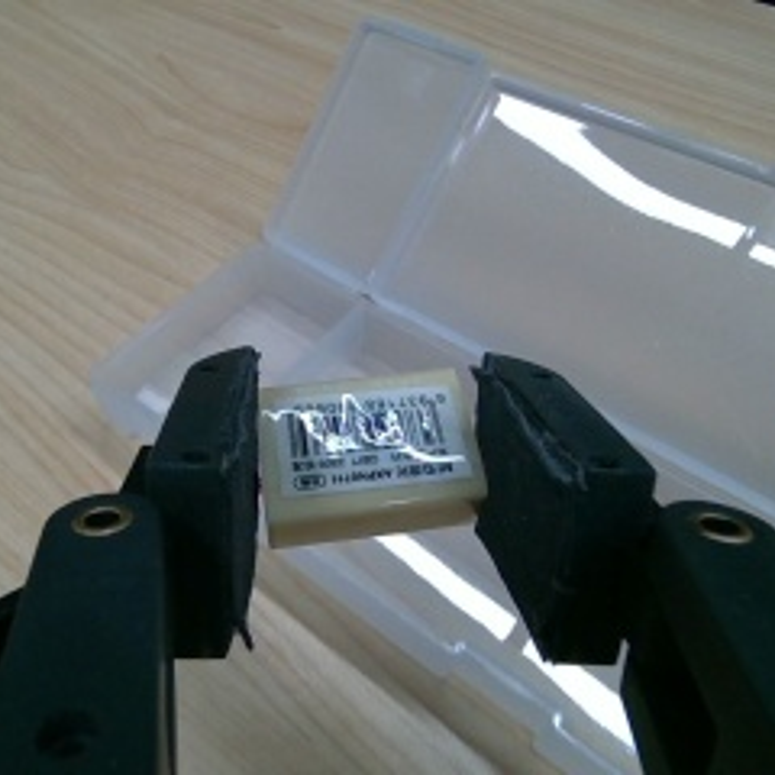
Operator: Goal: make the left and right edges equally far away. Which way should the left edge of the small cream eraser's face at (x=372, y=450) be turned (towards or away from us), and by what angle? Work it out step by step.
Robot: Normal (right, down, forward): [0.05, -0.51, -0.86]
Result: Turn it 2 degrees away from us
